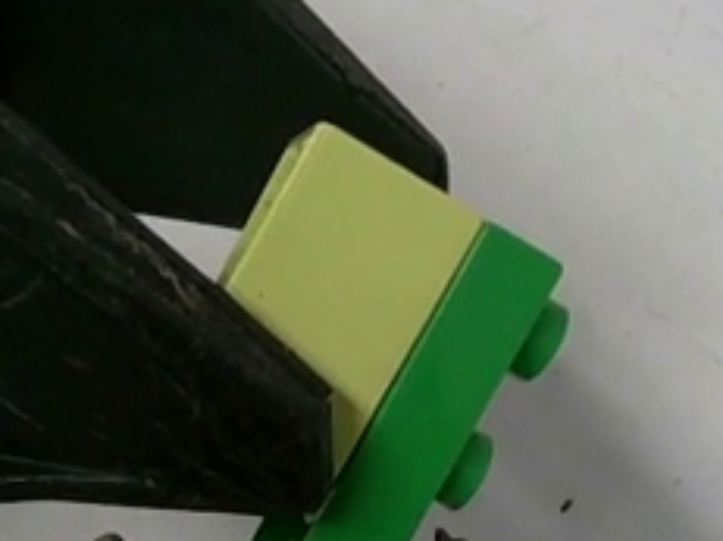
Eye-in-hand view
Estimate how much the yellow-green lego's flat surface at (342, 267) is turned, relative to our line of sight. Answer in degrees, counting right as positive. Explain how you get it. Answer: Normal (right, down, forward): (0.15, 0.02, -0.99)
Result: 8
